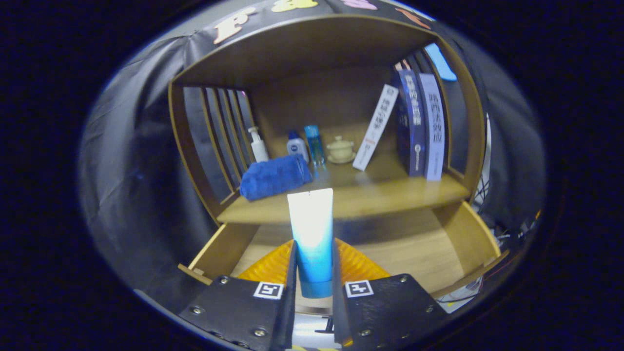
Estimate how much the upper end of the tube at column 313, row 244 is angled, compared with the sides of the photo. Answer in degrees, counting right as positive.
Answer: -4
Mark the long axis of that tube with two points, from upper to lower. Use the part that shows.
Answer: column 310, row 189 and column 318, row 298
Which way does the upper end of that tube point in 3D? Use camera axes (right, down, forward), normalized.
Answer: (-0.05, -0.98, 0.21)
